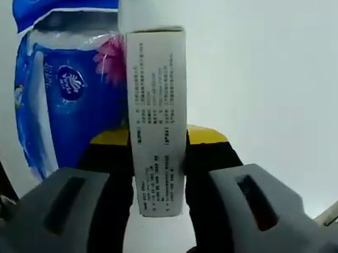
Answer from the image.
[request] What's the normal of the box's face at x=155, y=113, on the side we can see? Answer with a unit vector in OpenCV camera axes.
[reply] x=0.05, y=0.30, z=-0.95
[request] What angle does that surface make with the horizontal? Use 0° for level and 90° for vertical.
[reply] 6°
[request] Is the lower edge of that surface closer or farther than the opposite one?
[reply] farther
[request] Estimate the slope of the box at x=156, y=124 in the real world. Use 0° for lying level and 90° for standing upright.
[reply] 6°
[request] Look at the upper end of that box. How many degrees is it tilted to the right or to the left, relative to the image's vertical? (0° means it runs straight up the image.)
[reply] 2° left
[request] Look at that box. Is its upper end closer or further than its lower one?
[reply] closer
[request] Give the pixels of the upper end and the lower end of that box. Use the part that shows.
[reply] x=152, y=29 and x=160, y=216
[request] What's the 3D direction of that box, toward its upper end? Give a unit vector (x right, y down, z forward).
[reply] x=-0.03, y=-0.95, z=-0.30
